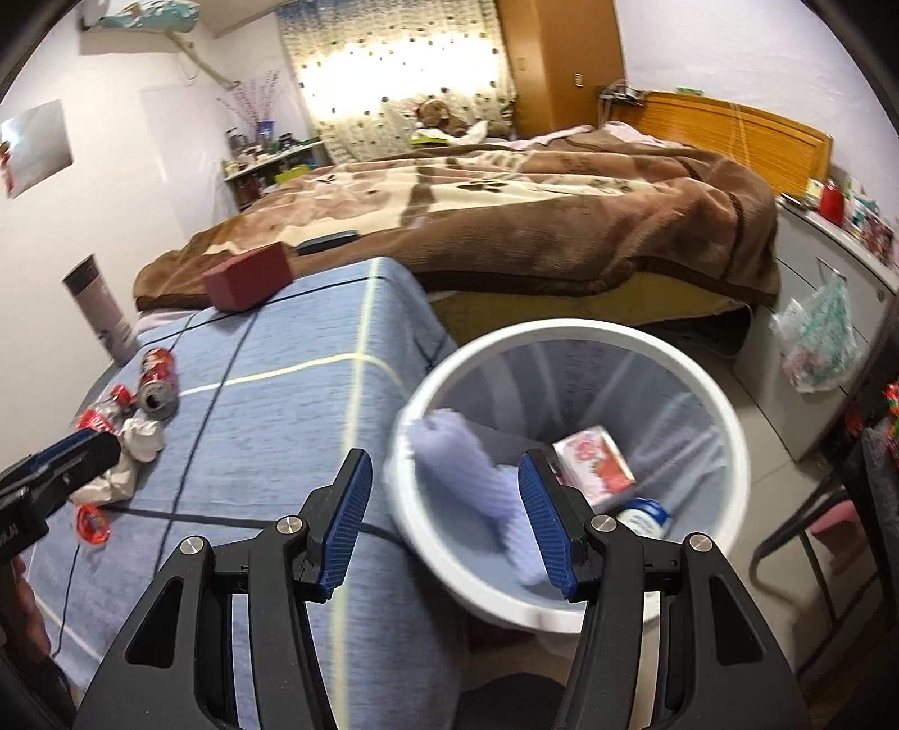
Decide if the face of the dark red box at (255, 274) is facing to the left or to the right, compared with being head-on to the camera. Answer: Right
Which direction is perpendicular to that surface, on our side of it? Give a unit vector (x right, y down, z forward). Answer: [0.85, 0.13, -0.50]
